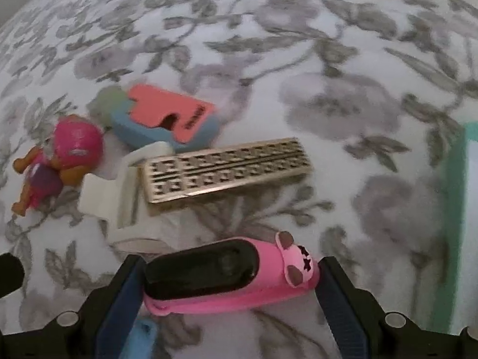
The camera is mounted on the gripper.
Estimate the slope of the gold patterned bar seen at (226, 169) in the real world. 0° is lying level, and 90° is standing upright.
27 deg.

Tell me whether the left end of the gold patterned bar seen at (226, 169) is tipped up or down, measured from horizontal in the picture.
Down.

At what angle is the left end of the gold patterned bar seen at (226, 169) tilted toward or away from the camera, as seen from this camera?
24 deg toward.

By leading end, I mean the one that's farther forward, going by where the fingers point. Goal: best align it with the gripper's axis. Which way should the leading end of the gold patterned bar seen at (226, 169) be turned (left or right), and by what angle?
Turn it 66 deg left.

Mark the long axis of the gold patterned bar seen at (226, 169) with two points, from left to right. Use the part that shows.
(143, 184) and (309, 154)

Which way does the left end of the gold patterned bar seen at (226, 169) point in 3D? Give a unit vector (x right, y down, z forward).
[-0.89, 0.18, -0.41]

